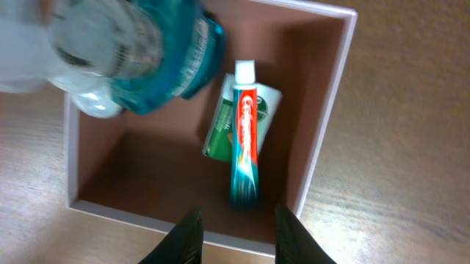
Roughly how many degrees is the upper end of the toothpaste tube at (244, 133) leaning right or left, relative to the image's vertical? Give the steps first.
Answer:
Ends: upper (244, 61); lower (245, 206)
Result: 0 degrees
